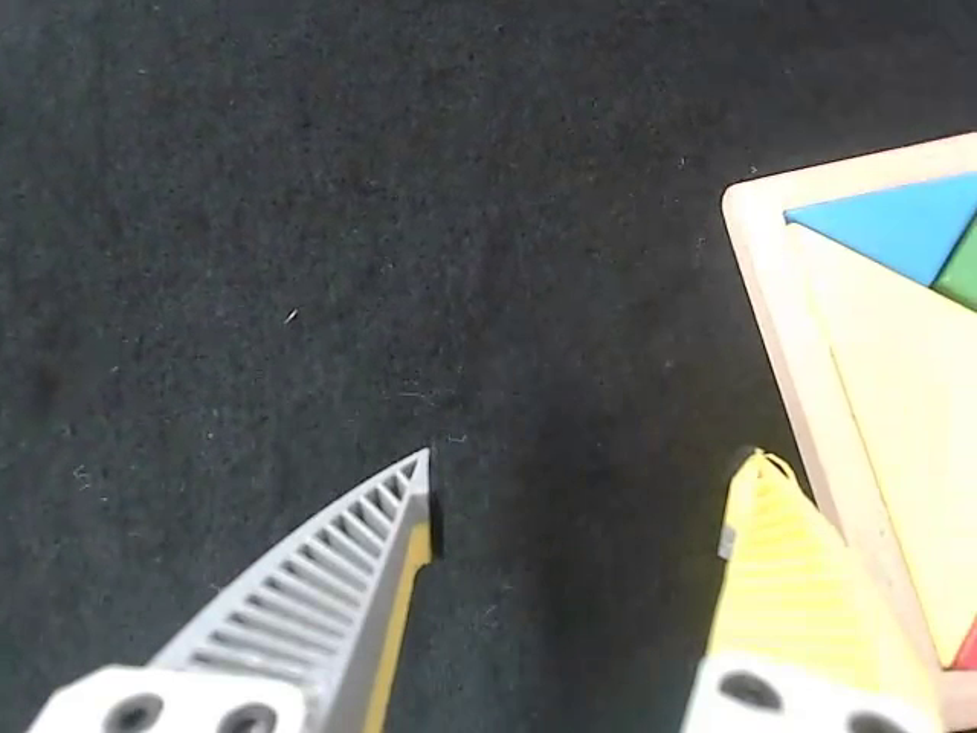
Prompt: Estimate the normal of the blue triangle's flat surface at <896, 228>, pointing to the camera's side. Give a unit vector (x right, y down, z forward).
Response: [-0.11, -0.25, -0.96]

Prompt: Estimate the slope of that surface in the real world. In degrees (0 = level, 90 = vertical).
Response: 1 degree.

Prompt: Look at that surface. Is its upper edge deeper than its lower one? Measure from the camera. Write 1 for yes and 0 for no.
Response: 1

